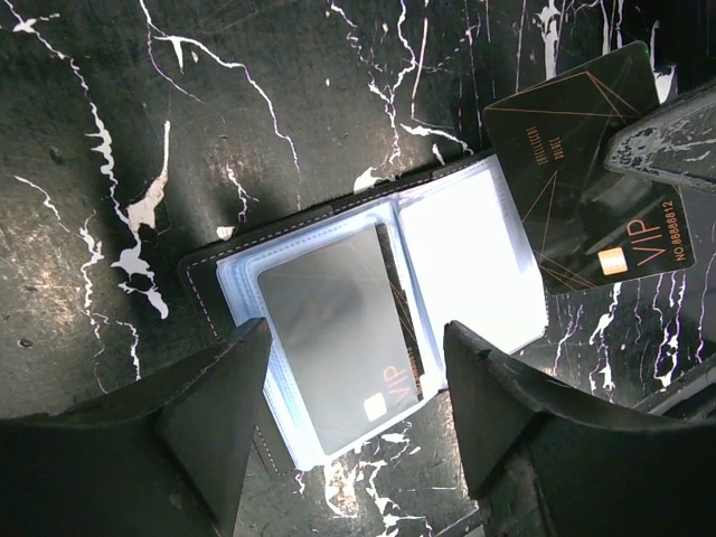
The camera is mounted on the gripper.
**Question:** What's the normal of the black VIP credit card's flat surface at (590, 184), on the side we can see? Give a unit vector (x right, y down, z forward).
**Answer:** (-0.32, 0.47, -0.82)

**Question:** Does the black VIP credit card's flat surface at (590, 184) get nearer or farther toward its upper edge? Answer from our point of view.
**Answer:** nearer

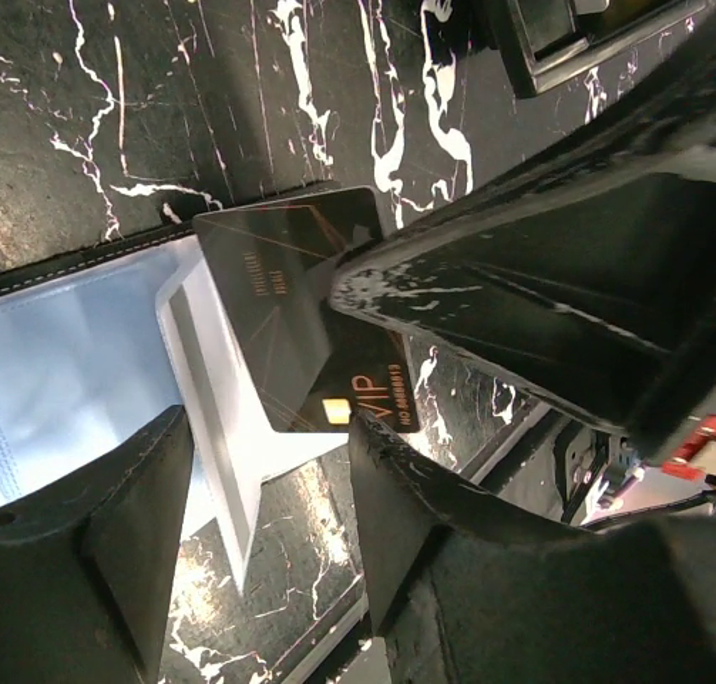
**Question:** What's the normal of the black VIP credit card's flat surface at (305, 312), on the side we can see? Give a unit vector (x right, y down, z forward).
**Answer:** (-0.17, 0.56, -0.81)

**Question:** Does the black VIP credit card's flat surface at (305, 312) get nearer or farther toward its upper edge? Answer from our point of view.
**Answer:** nearer

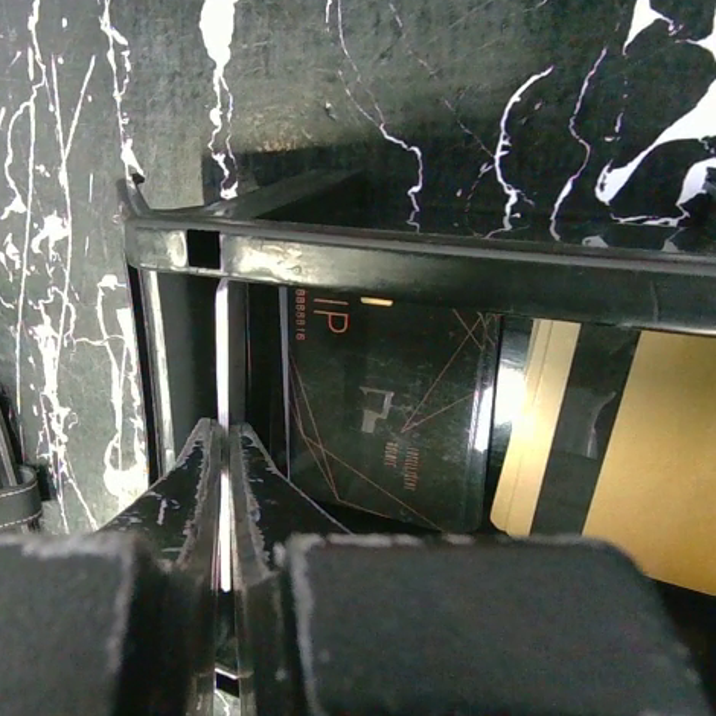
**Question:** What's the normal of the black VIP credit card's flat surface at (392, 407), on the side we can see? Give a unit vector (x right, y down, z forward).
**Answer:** (-0.22, 0.37, -0.90)

